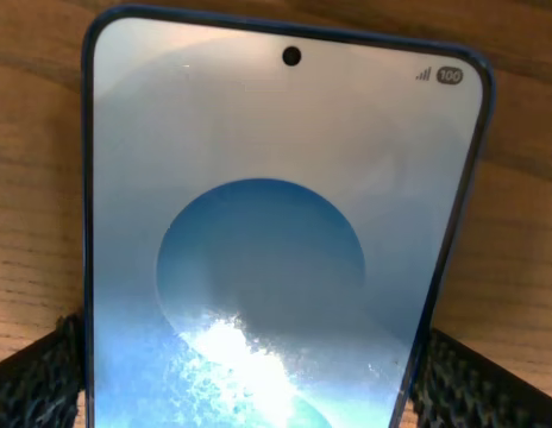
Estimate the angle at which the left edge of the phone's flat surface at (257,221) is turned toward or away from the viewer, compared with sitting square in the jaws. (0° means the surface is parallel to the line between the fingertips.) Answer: 0°.
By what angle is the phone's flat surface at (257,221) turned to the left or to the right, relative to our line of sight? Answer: 2° right.
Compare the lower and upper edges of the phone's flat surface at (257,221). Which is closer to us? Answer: Upper.
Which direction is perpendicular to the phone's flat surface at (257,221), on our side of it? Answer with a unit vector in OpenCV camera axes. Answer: x=0.07, y=0.28, z=-0.96
